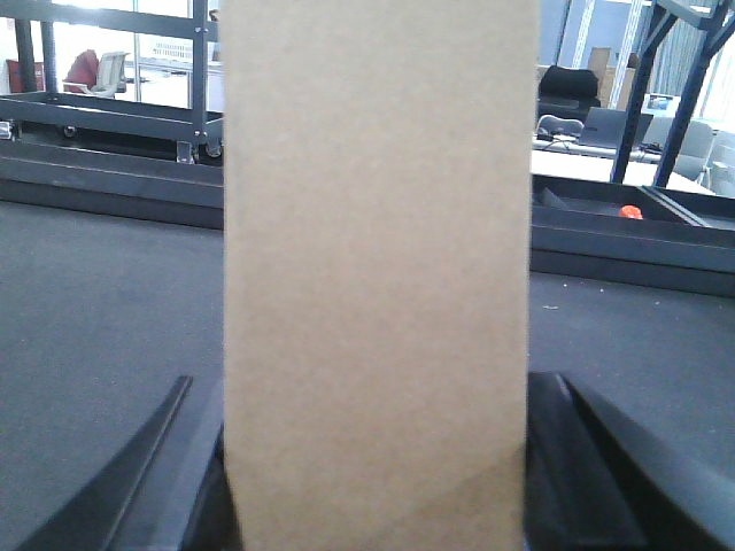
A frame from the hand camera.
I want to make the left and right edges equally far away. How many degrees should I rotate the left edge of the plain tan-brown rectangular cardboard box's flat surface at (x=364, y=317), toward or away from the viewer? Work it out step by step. Normal (right, down, forward): [0.00, 0.05, -1.00]
Result: 0 deg
